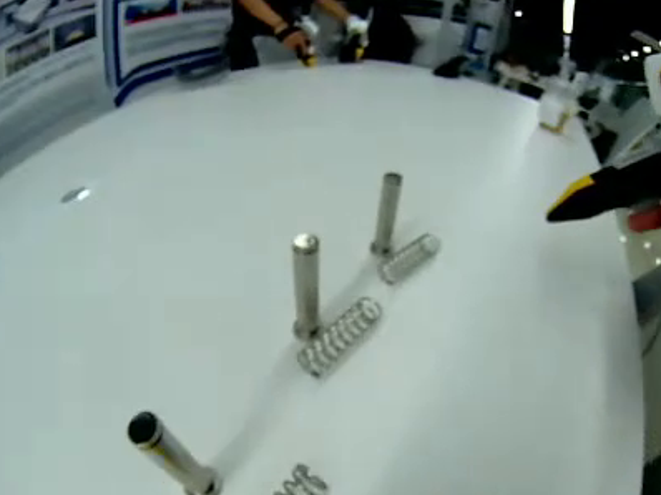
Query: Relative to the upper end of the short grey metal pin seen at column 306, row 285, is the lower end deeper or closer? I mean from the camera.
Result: deeper
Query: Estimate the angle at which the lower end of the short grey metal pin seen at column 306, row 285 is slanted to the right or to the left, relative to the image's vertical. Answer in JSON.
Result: {"direction": "right", "degrees": 1}
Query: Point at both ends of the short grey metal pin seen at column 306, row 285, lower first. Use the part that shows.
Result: column 308, row 338 and column 305, row 233
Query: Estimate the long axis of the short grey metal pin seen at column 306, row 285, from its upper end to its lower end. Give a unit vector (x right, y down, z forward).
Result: [-0.03, 0.81, 0.58]
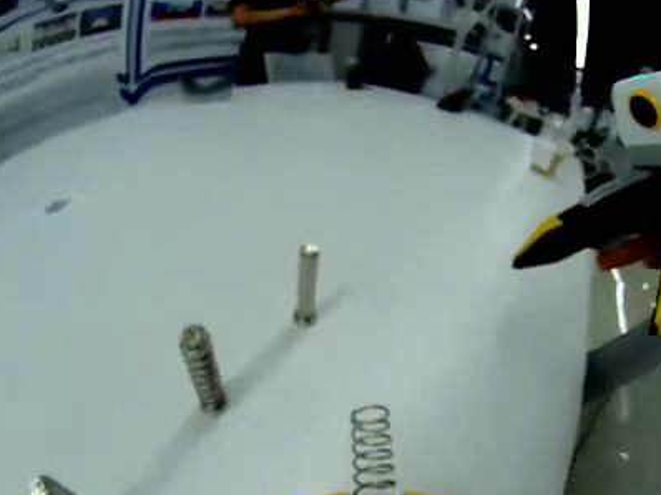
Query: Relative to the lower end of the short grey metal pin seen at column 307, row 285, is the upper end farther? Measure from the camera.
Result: no
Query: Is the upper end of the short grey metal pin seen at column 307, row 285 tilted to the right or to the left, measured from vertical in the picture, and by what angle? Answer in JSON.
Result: {"direction": "right", "degrees": 4}
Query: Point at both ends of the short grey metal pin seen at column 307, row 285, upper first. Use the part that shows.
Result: column 310, row 244 and column 305, row 326
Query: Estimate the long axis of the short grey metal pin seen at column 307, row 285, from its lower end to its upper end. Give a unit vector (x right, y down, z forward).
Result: [0.09, -0.83, -0.56]
